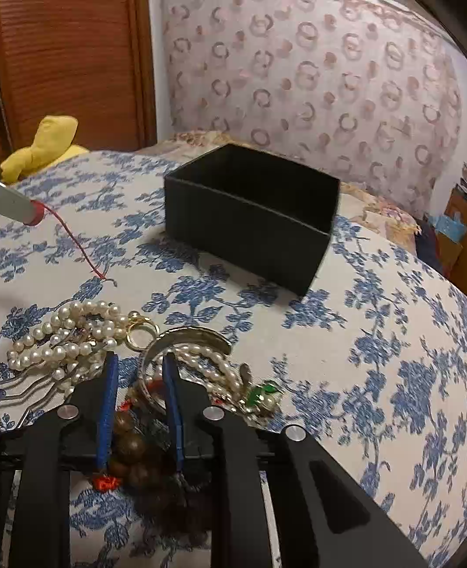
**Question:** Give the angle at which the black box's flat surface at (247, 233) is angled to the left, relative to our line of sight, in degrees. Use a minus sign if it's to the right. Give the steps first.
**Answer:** Normal (right, down, forward): [-0.42, 0.61, -0.67]
Result: 25

